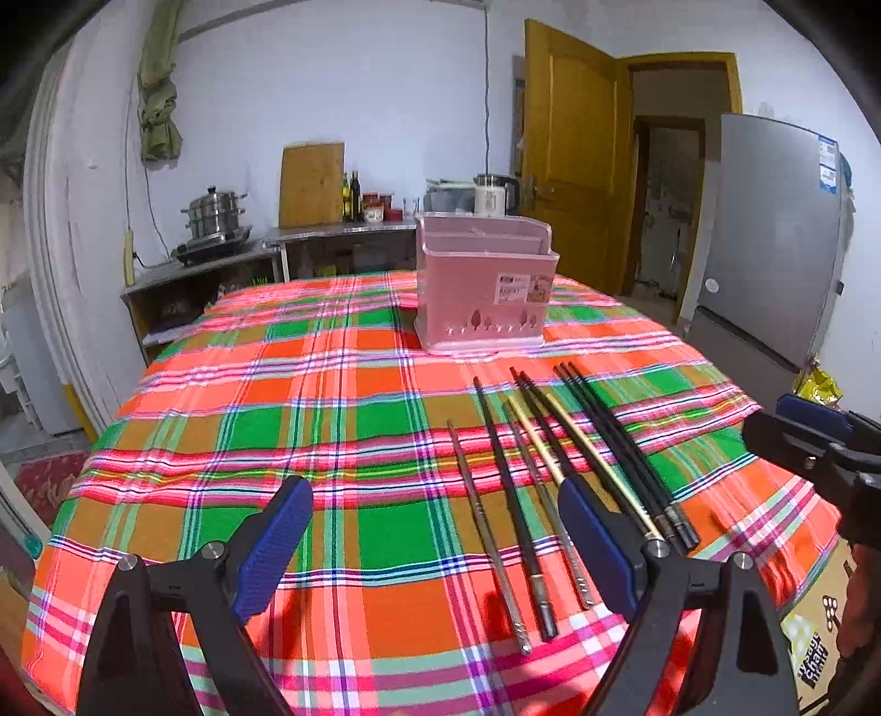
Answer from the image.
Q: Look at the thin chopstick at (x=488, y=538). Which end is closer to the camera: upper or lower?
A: Lower
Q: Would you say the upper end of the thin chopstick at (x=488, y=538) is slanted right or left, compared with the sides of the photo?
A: Left
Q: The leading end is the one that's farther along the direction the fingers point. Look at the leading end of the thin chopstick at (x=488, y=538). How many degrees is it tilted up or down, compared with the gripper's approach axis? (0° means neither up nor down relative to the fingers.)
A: 19° up
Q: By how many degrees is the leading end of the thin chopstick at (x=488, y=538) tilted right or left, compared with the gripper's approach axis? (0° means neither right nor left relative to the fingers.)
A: 12° left
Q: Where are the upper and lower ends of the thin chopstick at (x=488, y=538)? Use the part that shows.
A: (x=447, y=420) and (x=528, y=654)
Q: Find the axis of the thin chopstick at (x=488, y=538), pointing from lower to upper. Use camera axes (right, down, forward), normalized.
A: [-0.20, -0.49, 0.85]
